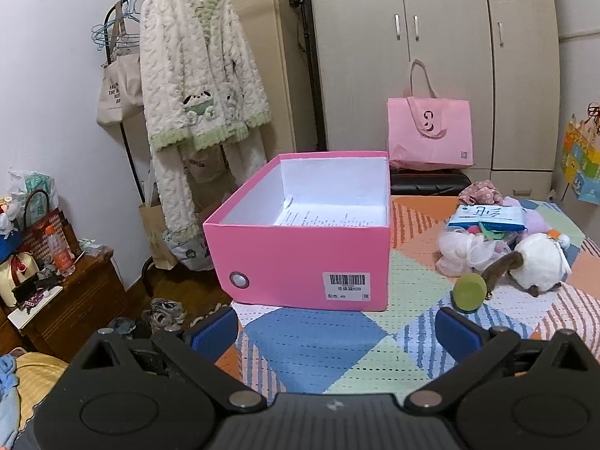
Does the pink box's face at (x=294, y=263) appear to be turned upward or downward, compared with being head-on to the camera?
Down.
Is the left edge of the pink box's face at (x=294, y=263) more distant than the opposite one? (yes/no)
Yes.
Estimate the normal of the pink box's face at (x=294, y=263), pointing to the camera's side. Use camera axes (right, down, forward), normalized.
(-0.25, 0.48, -0.84)
